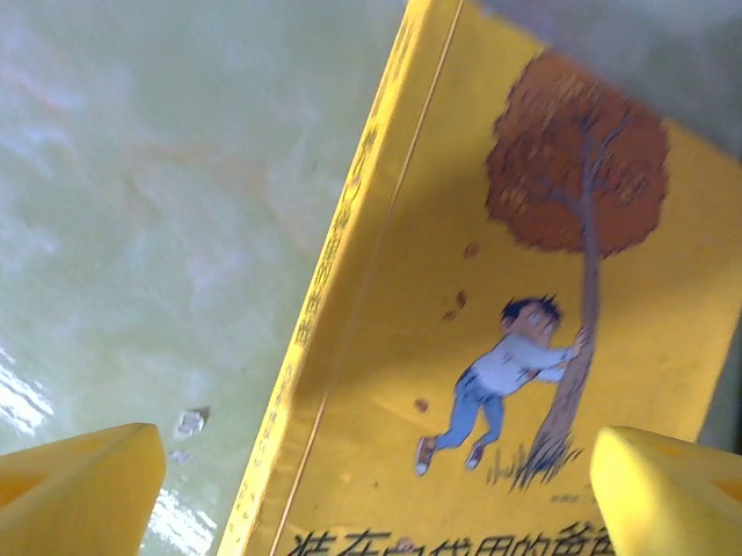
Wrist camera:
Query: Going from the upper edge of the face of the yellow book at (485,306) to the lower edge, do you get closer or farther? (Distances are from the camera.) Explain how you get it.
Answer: Normal (right, down, forward): x=0.32, y=0.14, z=-0.94
Result: farther
